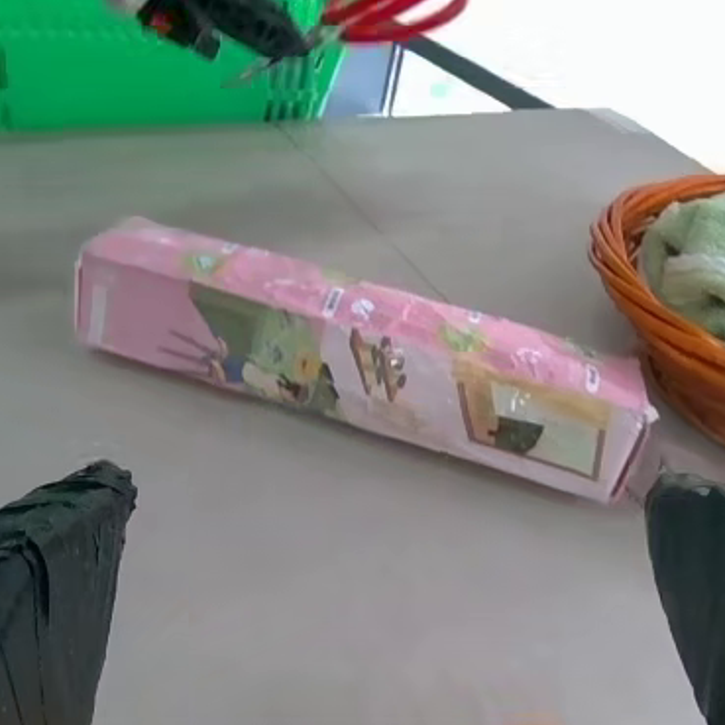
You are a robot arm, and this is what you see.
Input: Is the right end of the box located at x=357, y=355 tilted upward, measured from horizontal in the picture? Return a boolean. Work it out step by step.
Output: Ends: right x=644, y=444; left x=77, y=269
Result: False
